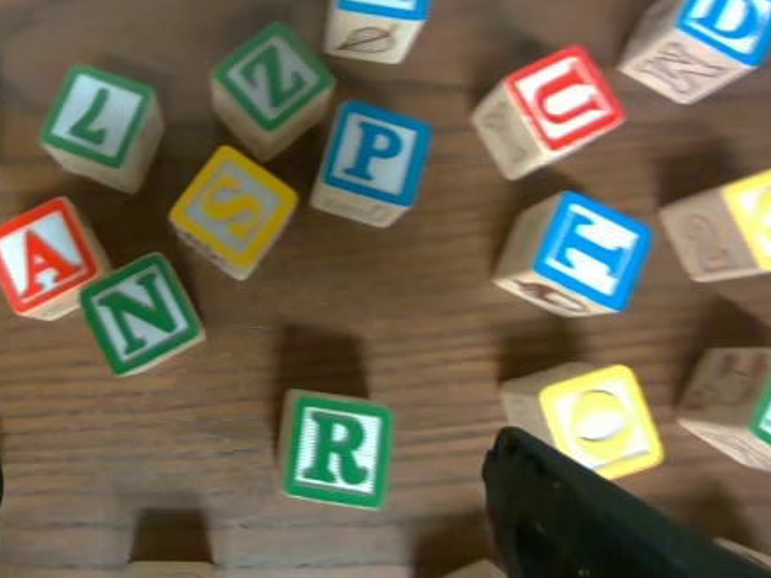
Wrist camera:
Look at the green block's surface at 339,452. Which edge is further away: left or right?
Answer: the right edge
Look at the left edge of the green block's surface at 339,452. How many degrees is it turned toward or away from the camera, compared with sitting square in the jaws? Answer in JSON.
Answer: {"direction": "away", "degrees": 1}
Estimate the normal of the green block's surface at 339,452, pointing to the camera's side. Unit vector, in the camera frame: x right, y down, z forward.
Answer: (0.23, -0.13, -0.96)
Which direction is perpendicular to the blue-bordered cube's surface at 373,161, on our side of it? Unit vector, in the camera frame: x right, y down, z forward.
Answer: (0.23, -0.12, -0.97)
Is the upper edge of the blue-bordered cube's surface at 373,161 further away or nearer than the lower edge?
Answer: further away
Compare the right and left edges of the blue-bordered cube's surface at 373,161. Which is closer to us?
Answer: the left edge
